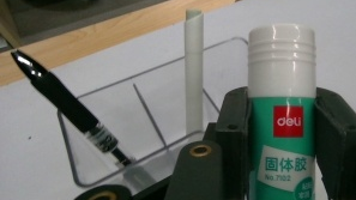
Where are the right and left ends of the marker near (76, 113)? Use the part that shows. (128, 164) and (14, 51)
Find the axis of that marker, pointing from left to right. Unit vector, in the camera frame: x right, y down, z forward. x=0.50, y=0.75, z=0.43
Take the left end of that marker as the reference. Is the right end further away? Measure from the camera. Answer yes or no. Yes
